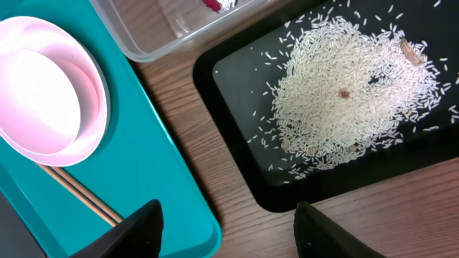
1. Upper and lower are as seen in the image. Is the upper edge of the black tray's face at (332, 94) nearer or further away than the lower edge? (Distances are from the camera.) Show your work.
Normal (right, down, forward): x=-0.16, y=0.28, z=-0.95
Result: nearer
